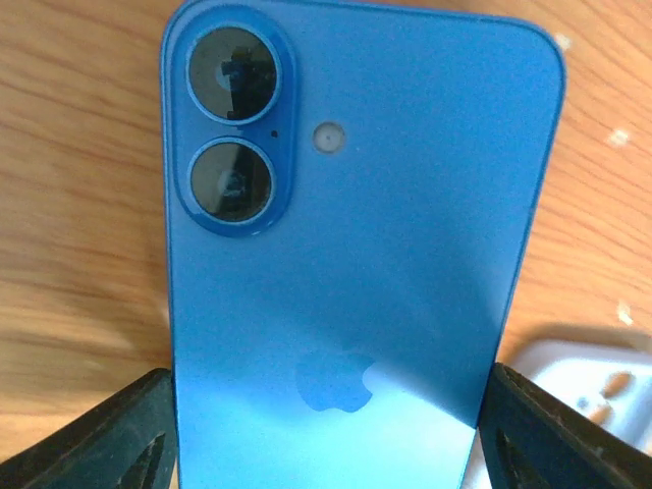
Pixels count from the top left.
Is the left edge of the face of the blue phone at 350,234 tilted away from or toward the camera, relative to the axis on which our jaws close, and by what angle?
4 degrees toward

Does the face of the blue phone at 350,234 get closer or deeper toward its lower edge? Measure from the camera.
deeper

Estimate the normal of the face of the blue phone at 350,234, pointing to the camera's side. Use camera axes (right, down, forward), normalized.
(0.07, 0.33, -0.94)

